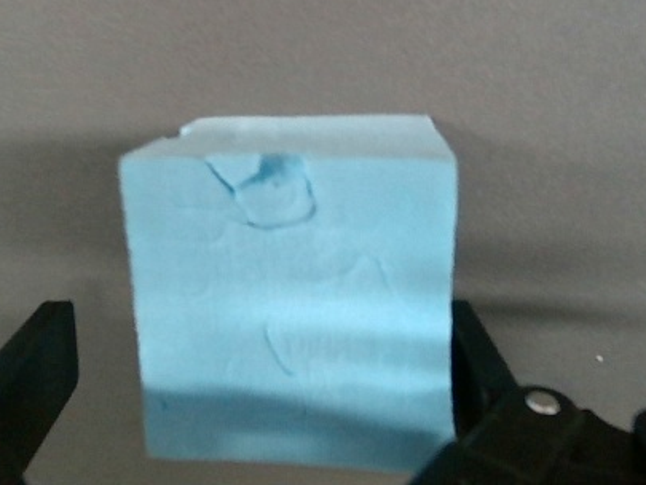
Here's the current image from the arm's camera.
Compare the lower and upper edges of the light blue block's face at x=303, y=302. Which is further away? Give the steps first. Normal (right, down, forward): [-0.05, 0.35, -0.94]
Result: Lower
